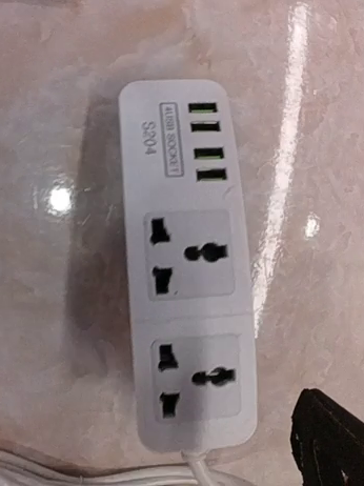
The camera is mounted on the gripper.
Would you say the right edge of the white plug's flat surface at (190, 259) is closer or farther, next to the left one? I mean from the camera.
Farther.
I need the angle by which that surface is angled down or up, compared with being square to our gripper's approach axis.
Up by 35°.
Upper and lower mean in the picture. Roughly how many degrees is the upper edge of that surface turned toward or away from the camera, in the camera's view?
Away by 5°.
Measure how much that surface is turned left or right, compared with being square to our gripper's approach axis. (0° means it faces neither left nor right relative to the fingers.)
Right by 1°.
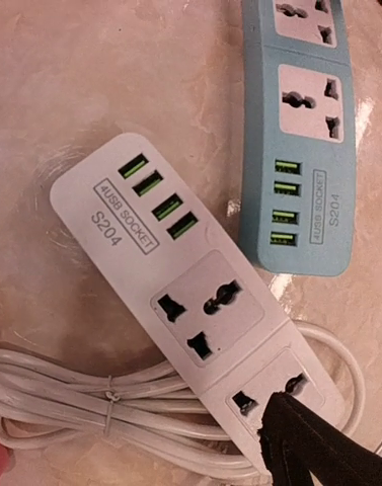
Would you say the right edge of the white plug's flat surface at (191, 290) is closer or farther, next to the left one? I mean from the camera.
Farther.
